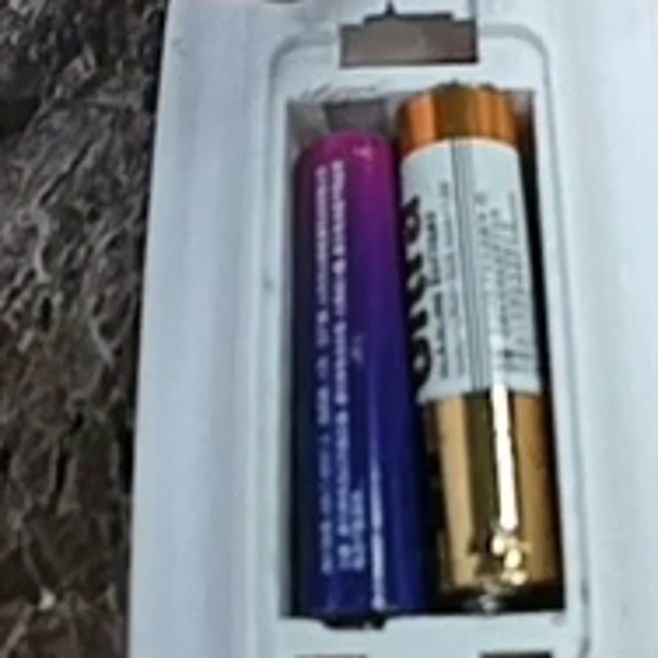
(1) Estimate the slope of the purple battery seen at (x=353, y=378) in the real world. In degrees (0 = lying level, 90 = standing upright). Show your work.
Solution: Ends: lower (x=362, y=621); upper (x=346, y=134)
Axis, upper to lower (right, down, forward): [0.02, 0.93, -0.37]
Up: [-0.11, -0.39, -0.91]
Result: 1 degree
